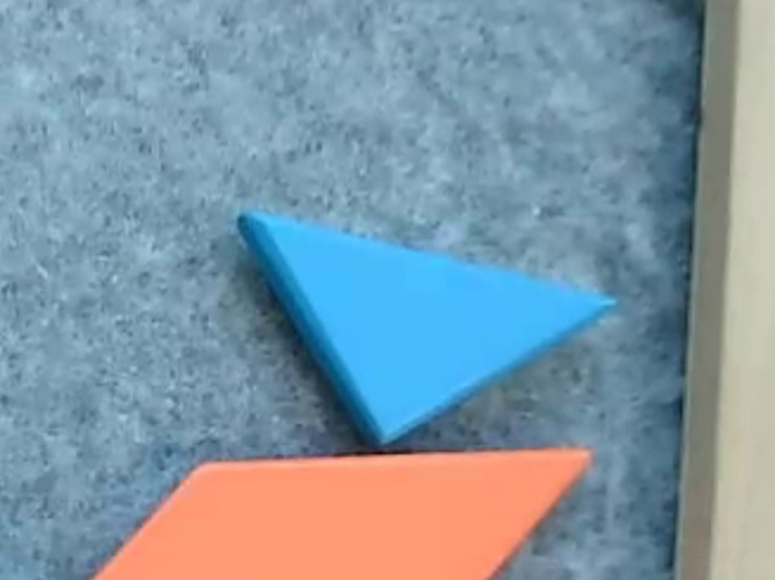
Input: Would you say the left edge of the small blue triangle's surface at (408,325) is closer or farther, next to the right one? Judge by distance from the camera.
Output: closer
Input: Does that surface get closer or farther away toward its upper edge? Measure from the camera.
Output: farther away
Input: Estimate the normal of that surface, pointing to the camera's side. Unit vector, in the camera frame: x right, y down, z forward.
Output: [0.23, -0.25, -0.94]
